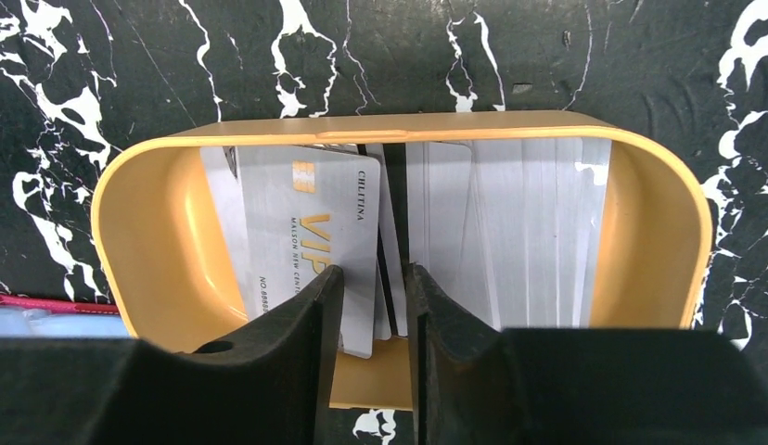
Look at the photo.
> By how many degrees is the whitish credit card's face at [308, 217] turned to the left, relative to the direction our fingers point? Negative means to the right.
12
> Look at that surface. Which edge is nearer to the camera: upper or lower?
the upper edge
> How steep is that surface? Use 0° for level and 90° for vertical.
3°
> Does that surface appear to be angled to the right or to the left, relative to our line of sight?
to the left
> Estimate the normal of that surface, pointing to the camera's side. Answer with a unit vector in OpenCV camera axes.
x=-0.20, y=0.41, z=-0.89
